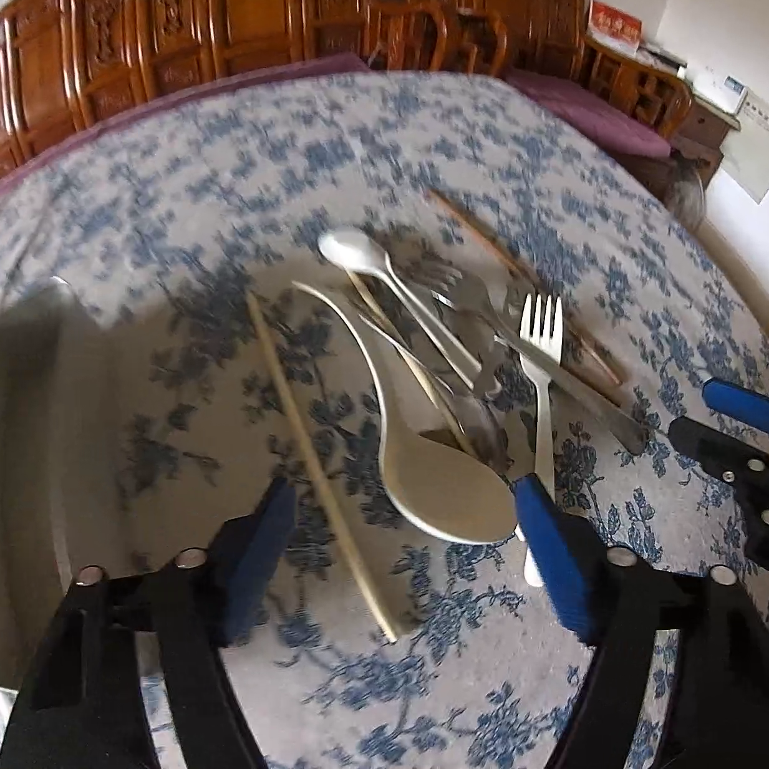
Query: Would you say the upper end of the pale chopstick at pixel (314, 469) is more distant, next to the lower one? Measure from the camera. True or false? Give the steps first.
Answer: Ends: upper (250, 289); lower (397, 641)
Axis, lower to upper (right, down, forward): [-0.42, -0.81, 0.41]
Result: true
